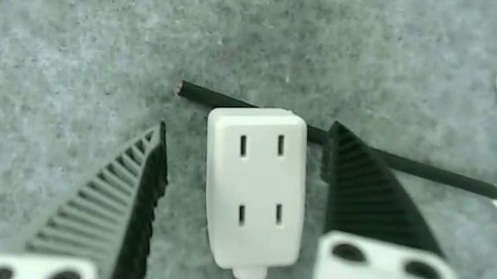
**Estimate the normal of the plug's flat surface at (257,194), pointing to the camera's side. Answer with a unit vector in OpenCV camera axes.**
[0.15, 0.19, -0.97]

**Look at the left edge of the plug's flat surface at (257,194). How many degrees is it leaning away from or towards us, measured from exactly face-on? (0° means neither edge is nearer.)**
10° towards us

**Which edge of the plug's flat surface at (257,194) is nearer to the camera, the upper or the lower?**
the upper edge

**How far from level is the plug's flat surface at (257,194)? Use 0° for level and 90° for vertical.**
7°

